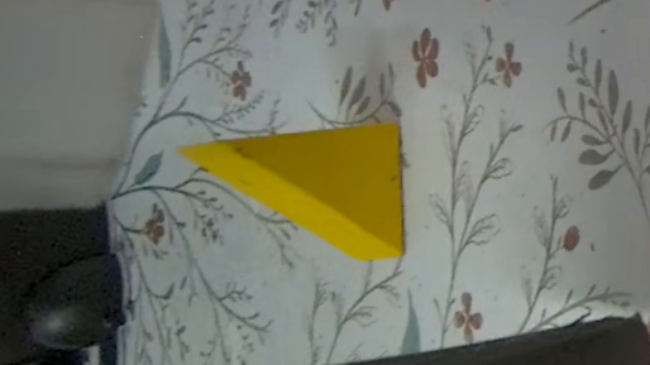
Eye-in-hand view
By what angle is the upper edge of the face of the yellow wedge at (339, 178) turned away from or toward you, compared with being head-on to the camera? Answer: 1° away from me
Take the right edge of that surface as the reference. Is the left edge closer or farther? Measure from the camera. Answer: closer
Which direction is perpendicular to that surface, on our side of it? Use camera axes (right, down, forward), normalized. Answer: x=0.39, y=-0.01, z=-0.92
